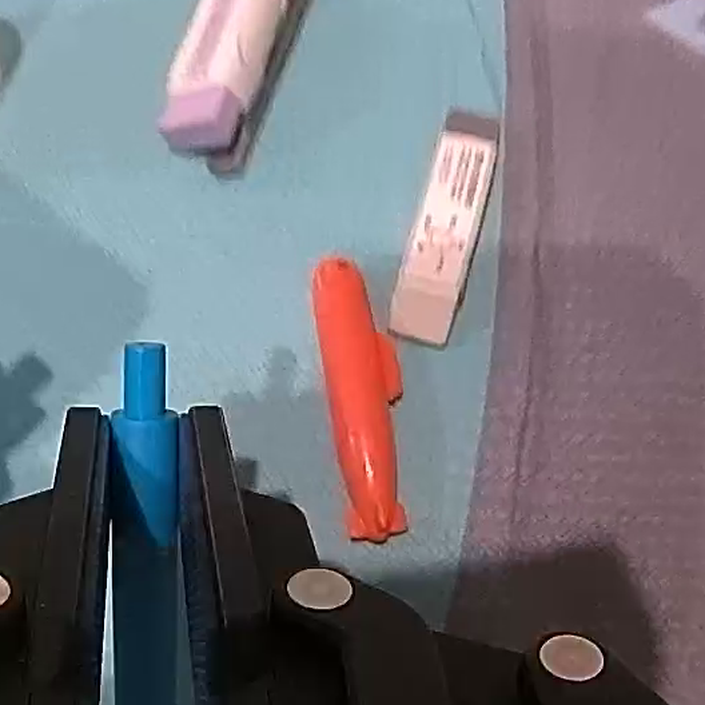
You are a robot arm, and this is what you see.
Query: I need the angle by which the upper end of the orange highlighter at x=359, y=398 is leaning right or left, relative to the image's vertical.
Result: 8 degrees left
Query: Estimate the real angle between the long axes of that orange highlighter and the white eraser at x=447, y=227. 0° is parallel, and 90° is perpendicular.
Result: 26 degrees
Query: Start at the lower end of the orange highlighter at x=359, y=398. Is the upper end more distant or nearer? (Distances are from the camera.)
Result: More distant
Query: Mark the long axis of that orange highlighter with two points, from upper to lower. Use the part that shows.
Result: x=336, y=255 and x=377, y=542
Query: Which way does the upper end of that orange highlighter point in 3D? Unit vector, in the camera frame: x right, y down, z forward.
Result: [-0.15, -0.93, 0.35]
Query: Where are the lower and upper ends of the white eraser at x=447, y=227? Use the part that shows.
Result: x=415, y=341 and x=475, y=112
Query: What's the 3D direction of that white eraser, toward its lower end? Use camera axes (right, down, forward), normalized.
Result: [-0.30, 0.89, -0.35]
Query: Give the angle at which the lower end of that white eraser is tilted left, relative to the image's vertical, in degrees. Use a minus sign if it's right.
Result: 15
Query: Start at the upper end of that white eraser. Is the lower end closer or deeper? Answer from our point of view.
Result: Closer
